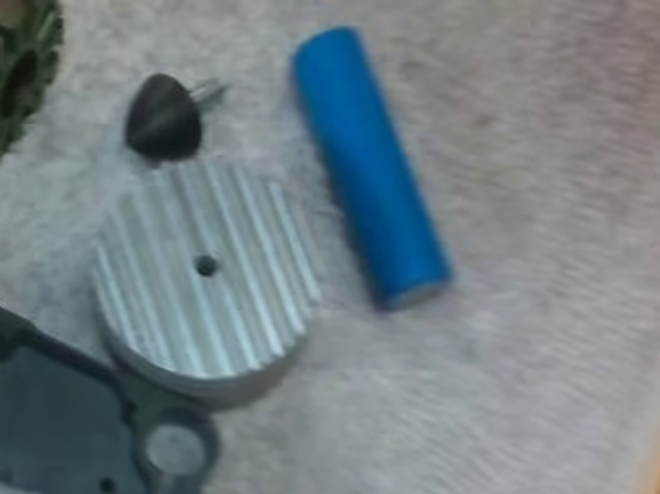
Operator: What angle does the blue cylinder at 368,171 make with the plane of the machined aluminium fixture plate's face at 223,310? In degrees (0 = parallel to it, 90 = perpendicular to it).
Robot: 1 degree.
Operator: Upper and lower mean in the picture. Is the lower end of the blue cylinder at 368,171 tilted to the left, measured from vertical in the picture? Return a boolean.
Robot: False
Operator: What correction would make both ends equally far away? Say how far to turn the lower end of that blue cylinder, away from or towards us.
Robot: Turn it 21 degrees away from us.
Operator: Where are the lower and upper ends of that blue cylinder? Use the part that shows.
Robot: 423,298 and 312,37
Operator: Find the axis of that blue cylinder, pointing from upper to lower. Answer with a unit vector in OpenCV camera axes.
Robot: (0.38, 0.87, -0.31)
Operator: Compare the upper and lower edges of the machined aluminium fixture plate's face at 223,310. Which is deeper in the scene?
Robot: Upper.
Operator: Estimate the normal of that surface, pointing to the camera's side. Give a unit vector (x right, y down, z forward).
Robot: (0.07, -0.39, -0.92)
